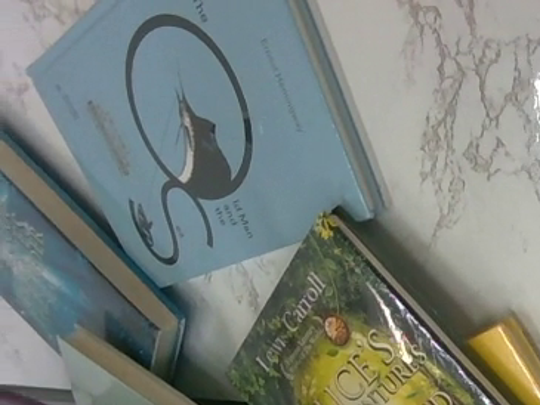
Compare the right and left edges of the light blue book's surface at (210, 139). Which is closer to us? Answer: The right edge.
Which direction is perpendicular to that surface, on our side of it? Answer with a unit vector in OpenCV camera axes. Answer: x=-0.70, y=0.26, z=-0.67
